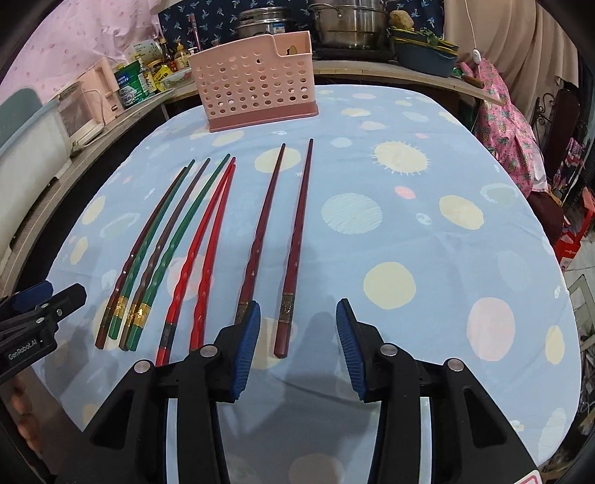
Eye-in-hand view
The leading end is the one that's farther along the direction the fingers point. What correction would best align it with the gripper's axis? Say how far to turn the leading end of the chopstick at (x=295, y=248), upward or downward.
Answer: turn it 40° downward
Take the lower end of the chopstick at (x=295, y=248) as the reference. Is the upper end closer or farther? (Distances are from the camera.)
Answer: farther
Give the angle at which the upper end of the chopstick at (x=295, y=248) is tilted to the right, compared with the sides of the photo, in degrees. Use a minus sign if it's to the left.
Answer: 8
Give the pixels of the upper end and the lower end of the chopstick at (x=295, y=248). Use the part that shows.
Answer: (x=311, y=138) and (x=279, y=358)
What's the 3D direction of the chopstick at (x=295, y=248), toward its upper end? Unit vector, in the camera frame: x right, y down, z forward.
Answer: (0.11, -0.79, 0.60)
